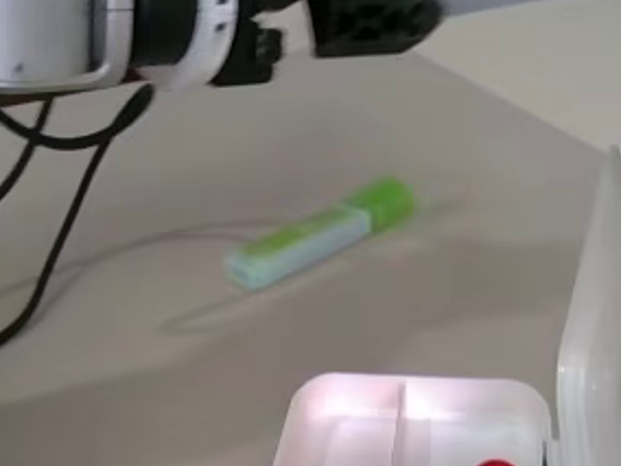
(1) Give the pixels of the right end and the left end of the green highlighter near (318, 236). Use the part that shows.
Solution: (410, 191) and (230, 279)
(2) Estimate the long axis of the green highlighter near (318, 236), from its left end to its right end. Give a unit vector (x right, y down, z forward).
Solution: (0.76, -0.35, 0.55)
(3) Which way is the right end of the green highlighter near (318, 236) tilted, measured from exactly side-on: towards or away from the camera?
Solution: Away
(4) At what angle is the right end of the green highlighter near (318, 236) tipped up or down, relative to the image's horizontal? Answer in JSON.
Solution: {"direction": "up", "degrees": 26}
